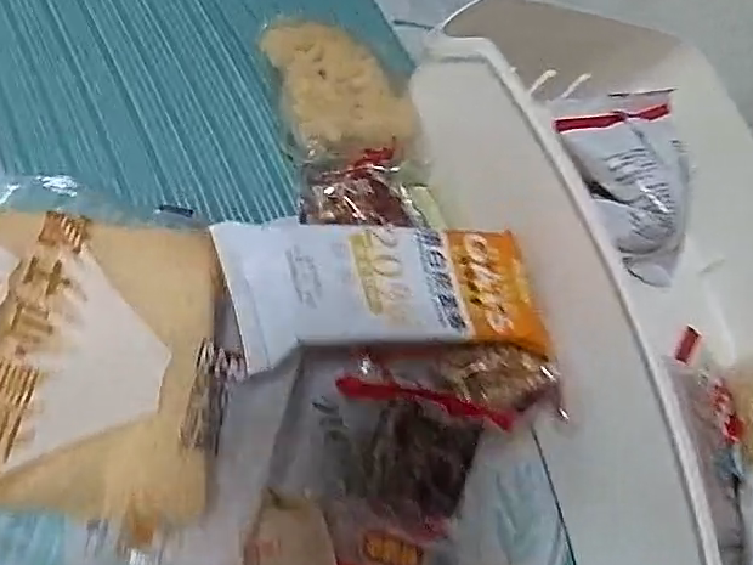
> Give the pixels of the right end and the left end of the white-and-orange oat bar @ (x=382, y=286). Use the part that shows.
(x=544, y=286) and (x=217, y=295)
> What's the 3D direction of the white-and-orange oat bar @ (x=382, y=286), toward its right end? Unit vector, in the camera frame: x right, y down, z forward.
(0.89, -0.06, 0.46)
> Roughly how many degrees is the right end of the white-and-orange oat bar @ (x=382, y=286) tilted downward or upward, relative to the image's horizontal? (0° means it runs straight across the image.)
2 degrees upward
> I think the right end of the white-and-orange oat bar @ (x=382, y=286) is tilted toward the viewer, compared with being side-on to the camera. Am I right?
Nope
